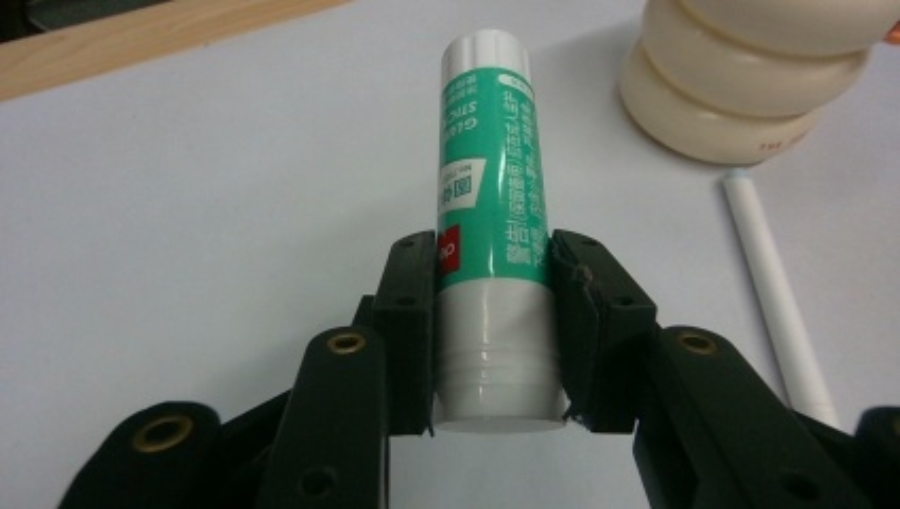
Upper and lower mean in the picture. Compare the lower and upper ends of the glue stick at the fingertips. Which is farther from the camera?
upper
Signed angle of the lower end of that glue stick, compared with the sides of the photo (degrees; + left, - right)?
-2
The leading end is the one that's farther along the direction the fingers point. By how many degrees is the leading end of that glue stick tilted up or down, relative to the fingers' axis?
up by 48 deg
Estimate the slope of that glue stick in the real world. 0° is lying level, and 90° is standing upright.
7 deg
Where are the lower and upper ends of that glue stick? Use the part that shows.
(496, 431) and (485, 30)
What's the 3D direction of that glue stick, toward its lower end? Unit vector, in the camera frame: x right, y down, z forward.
[-0.01, 0.91, -0.42]
